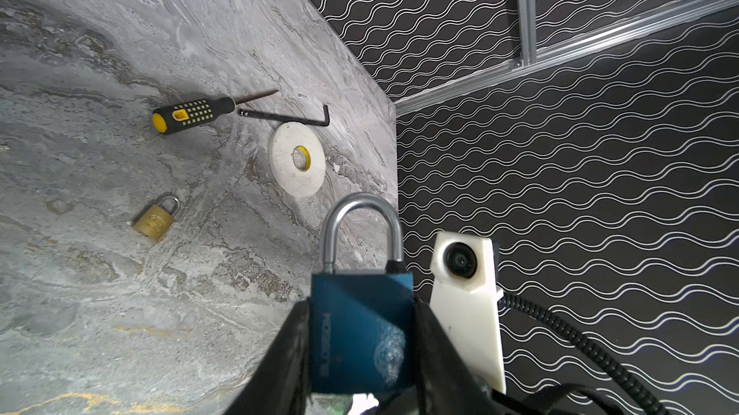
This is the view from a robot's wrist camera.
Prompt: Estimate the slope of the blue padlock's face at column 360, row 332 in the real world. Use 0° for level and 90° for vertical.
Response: 55 degrees.

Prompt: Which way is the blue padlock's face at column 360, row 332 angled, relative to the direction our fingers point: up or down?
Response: Up.

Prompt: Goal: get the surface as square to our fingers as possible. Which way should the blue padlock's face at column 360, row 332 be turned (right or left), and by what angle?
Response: Turn it left by 3 degrees.

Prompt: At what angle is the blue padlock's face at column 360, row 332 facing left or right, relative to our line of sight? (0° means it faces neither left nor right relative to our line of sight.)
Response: Right by 2 degrees.

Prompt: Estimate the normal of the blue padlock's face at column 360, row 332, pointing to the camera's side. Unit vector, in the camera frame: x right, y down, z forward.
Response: (0.07, -0.07, -0.99)

